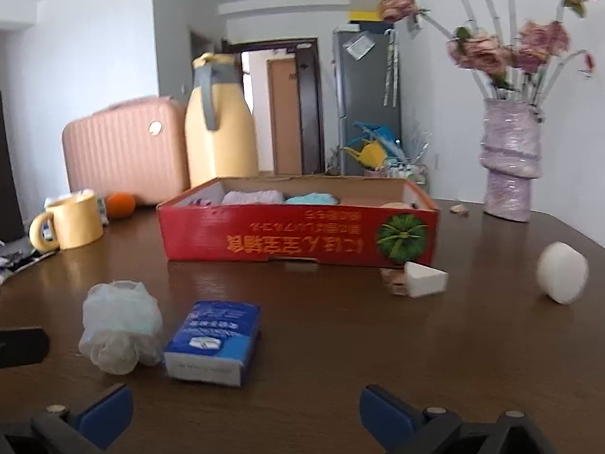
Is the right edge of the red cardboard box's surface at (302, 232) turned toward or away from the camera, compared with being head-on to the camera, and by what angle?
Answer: 7 deg toward the camera
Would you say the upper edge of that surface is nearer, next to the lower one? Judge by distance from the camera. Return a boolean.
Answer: True
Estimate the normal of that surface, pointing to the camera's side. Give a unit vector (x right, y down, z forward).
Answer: [-0.12, 0.34, -0.93]
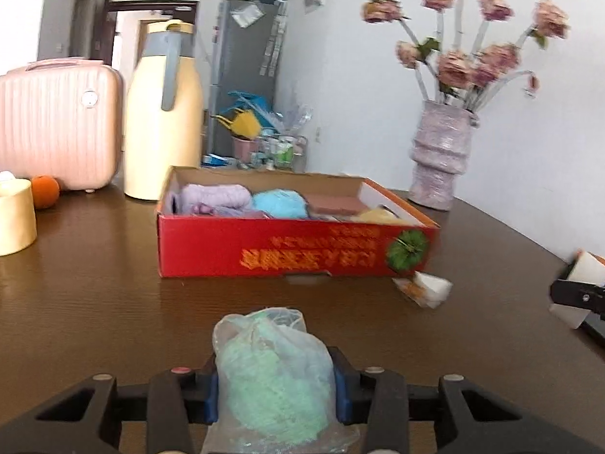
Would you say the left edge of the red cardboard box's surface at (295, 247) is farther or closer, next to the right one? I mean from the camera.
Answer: Closer
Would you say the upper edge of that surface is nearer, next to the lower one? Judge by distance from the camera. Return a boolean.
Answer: True
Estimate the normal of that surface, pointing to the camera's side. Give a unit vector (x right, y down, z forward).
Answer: [0.26, 0.43, -0.86]
